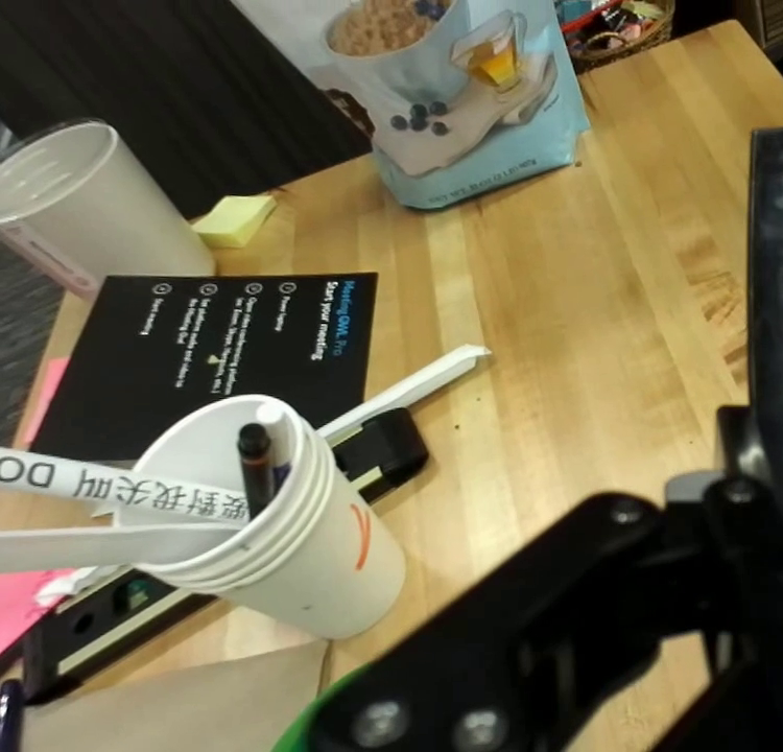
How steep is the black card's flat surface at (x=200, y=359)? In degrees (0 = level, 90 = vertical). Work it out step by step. Normal (right, down, forward): [-0.14, -0.65, -0.75]
Up: [-0.46, -0.60, -0.65]
Result: 19 deg
